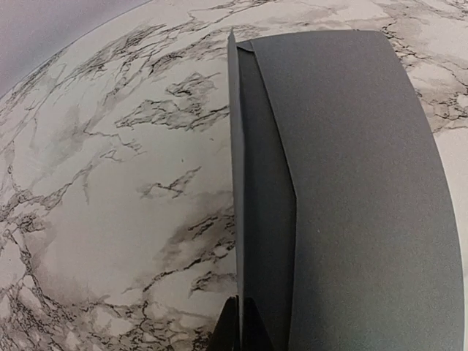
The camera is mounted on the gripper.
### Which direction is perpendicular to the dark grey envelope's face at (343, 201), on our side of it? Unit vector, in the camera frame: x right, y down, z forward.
(-0.23, -0.32, -0.92)

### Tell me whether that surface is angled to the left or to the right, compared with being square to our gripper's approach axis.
to the left

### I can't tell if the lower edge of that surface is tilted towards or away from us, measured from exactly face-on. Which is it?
towards us

